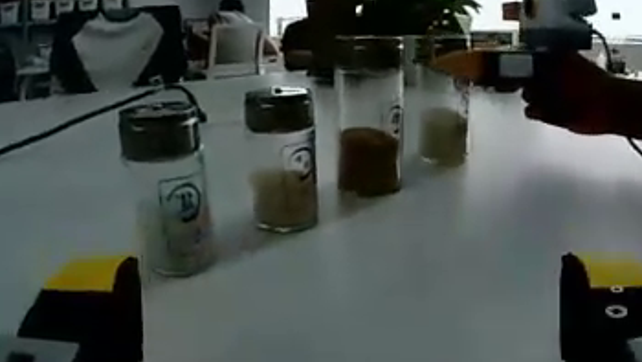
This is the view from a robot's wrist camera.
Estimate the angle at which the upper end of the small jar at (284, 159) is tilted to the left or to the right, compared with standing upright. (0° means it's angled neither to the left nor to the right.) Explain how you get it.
Ends: upper (278, 86); lower (292, 231)
Axis, lower to upper (right, down, forward): [-0.07, -0.94, -0.33]
Up: [-0.02, -0.93, -0.36]
Result: 2 degrees left.

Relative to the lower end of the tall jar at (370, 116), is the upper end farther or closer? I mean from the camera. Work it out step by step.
Ends: upper (371, 36); lower (367, 196)
Axis, lower to upper (right, down, forward): [0.00, -0.94, -0.34]
Result: Closer.

